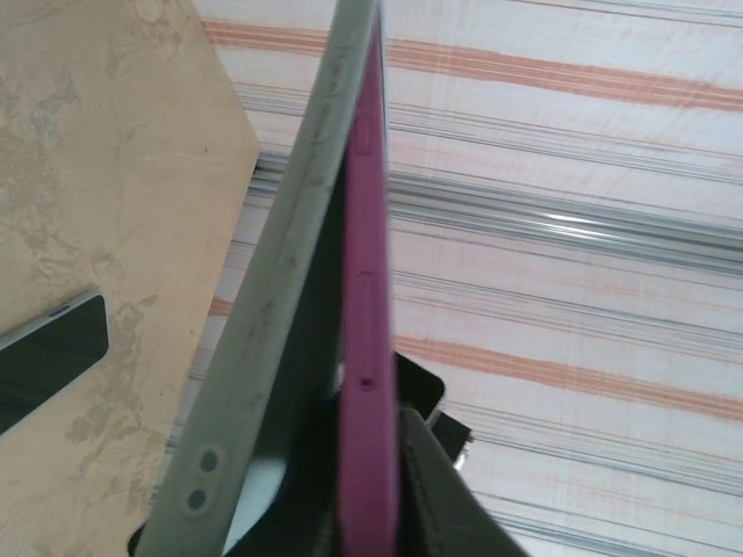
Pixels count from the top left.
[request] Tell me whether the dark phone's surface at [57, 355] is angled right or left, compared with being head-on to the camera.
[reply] right
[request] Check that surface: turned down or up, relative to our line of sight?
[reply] down
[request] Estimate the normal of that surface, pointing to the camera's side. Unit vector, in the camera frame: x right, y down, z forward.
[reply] [0.98, 0.18, -0.10]
